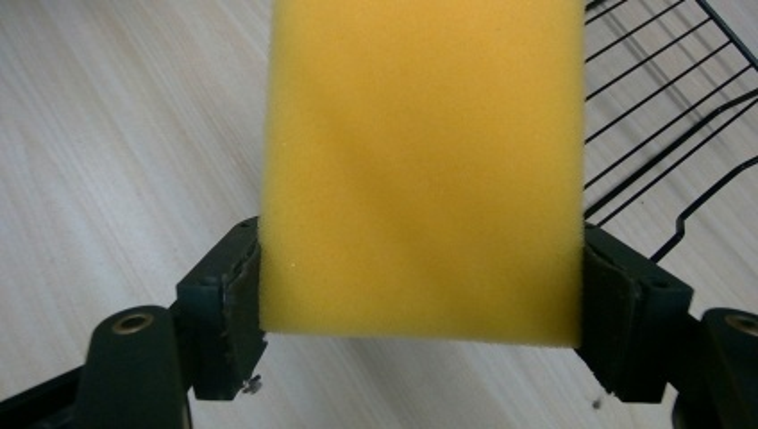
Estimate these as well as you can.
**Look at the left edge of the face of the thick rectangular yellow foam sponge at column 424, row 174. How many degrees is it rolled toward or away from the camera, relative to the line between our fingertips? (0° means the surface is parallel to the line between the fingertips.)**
Away by 2 degrees

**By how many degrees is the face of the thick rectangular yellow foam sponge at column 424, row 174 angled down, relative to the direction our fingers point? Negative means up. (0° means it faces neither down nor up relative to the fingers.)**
-19

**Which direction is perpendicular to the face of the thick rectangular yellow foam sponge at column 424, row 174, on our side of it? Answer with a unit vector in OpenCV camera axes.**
(-0.03, -0.01, -1.00)

